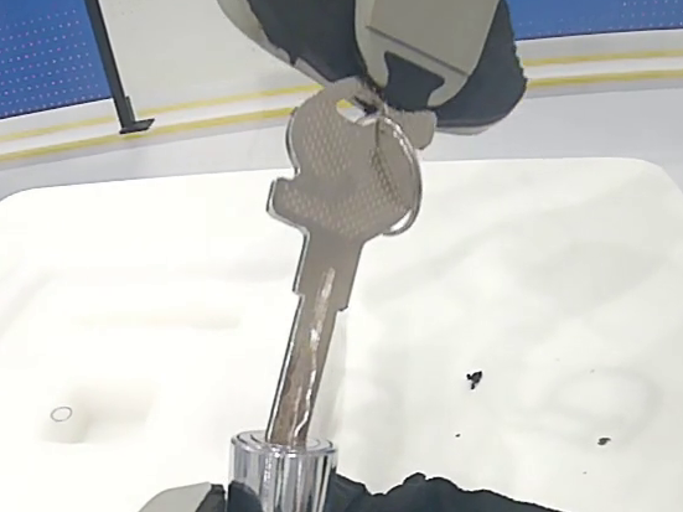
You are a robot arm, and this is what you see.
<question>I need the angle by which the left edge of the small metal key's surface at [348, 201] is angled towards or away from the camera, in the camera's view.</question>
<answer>8 degrees towards</answer>
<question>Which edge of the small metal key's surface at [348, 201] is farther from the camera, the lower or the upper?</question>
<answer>upper</answer>
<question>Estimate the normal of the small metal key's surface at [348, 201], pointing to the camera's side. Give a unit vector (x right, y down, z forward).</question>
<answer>x=0.13, y=-0.19, z=-0.97</answer>
